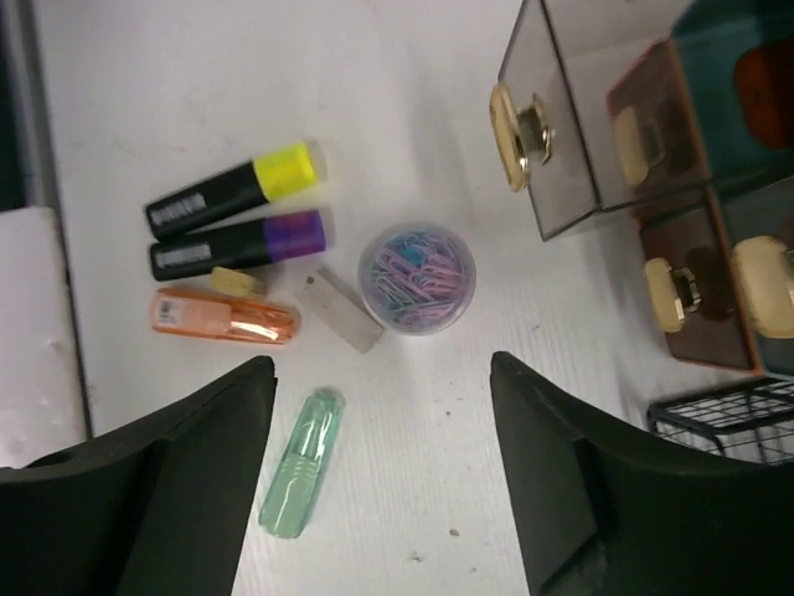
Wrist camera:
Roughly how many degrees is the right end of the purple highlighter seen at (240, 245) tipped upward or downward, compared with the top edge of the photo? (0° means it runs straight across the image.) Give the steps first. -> Ends: right (325, 230); left (149, 263)
Result: 11° upward
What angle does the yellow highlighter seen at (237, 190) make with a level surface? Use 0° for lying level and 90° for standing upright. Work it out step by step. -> Ends: right (321, 158); left (148, 225)
Axis, left to right (right, down, forward): x=0.94, y=-0.35, z=-0.04
Up: x=-0.03, y=-0.05, z=-1.00
Result: 2°
